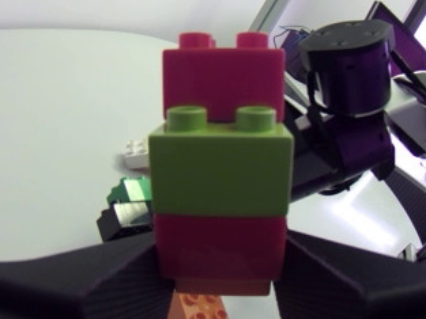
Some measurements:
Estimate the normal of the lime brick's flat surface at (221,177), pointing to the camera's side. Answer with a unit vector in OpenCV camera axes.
[-0.08, 0.28, -0.96]
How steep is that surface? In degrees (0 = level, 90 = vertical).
77°
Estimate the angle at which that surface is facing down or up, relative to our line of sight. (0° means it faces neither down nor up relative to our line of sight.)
down by 20°
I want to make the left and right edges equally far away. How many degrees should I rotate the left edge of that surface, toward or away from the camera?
turn it toward the camera by 4°
